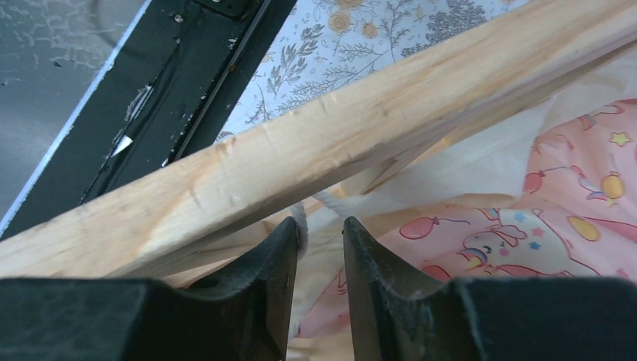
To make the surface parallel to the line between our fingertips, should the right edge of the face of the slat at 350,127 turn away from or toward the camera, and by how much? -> turn it toward the camera by 2°
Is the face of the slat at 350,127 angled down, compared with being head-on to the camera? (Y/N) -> N
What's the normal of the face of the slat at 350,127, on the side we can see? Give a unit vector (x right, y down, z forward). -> (0.01, -0.15, -0.99)
